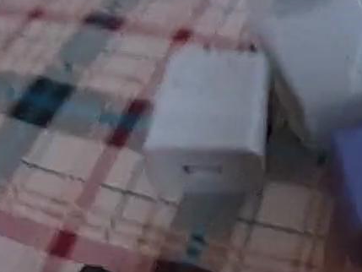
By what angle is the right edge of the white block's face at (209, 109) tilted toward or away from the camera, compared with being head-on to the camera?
Toward by 7°
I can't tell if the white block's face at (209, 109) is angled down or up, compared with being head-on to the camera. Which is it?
Up
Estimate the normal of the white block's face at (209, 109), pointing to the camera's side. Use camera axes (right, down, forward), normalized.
x=-0.13, y=-0.69, z=-0.71
